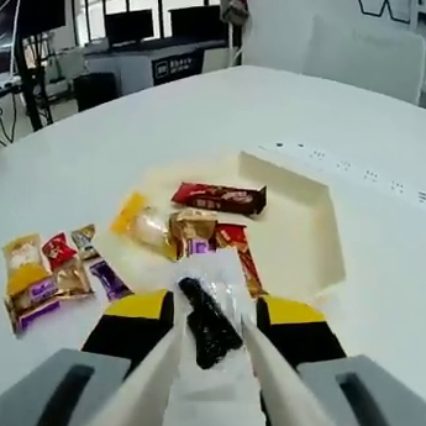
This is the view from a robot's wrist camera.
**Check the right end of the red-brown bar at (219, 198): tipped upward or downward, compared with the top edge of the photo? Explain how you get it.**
Ends: right (265, 205); left (172, 191)
Result: Down

